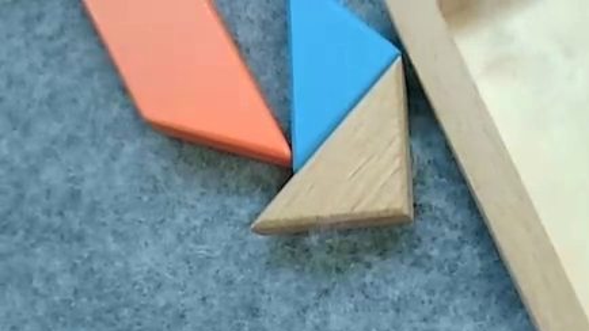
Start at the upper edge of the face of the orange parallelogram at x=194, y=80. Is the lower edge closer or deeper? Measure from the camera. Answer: Closer
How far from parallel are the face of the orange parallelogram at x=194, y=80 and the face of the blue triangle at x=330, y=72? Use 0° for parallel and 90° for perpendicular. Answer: 0°
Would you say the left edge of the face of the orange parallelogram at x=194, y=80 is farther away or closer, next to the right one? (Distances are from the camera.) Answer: Farther away
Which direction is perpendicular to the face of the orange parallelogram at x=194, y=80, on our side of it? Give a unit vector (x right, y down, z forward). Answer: x=-0.30, y=-0.31, z=-0.90
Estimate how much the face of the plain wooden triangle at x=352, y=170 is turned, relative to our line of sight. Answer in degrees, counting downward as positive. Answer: -21
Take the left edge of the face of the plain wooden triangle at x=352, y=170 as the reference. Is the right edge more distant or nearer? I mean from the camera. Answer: Nearer
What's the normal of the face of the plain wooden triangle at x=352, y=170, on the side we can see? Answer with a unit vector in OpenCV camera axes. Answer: x=-0.33, y=-0.35, z=-0.88
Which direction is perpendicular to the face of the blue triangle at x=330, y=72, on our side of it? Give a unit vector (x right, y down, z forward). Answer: x=-0.30, y=-0.30, z=-0.90
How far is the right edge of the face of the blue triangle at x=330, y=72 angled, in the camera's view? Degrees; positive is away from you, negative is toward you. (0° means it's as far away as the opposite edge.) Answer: -16
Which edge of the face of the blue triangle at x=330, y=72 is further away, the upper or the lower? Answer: The upper edge
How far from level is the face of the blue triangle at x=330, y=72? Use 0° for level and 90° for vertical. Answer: 2°
